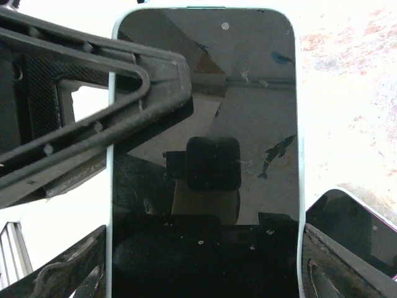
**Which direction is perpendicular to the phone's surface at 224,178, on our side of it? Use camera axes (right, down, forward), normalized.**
x=0.00, y=-0.09, z=-1.00

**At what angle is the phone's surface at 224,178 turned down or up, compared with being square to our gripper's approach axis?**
Up by 31°.

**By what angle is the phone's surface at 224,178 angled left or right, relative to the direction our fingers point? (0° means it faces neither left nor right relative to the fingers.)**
Right by 2°.

